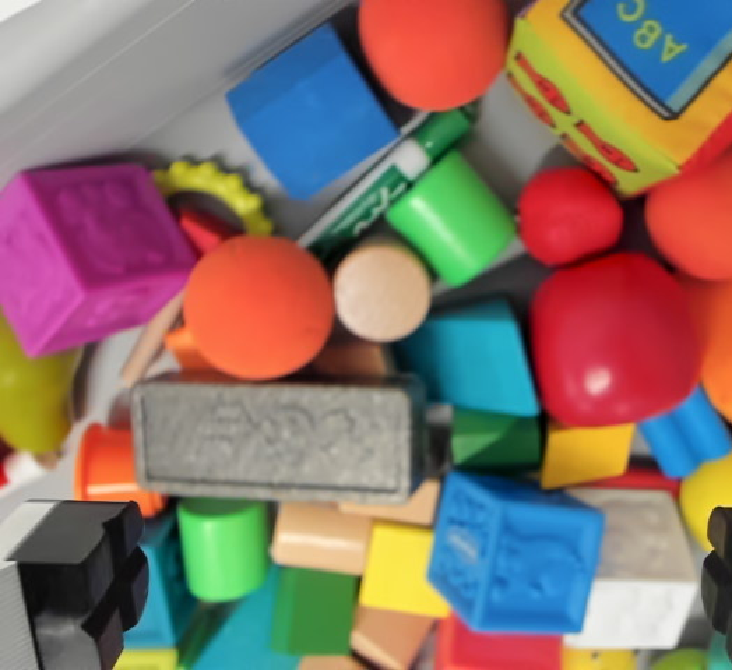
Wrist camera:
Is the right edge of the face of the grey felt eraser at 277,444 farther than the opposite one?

No

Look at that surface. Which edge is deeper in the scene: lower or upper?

The lower edge

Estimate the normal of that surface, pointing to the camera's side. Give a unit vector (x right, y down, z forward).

x=-0.29, y=0.11, z=-0.95

